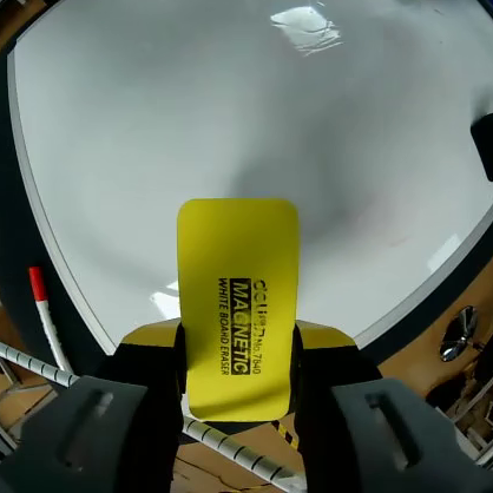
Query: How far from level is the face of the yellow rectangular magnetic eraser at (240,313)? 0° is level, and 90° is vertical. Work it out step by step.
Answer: Normal (right, down, forward): [0.03, 0.04, -1.00]
Up: [0.00, 0.13, -0.99]
Result: 5 degrees
